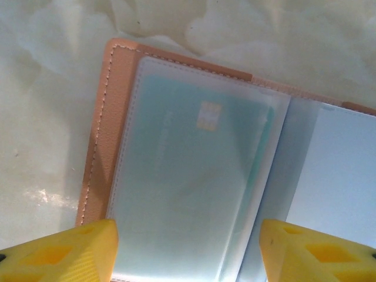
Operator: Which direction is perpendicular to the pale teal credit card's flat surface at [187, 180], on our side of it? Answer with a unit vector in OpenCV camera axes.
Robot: [0.05, 0.15, -0.99]
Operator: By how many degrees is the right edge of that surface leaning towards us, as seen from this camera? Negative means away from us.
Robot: -3
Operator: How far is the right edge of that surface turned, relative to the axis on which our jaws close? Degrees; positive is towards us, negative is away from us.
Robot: -3
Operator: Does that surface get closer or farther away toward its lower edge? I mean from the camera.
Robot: Farther away.
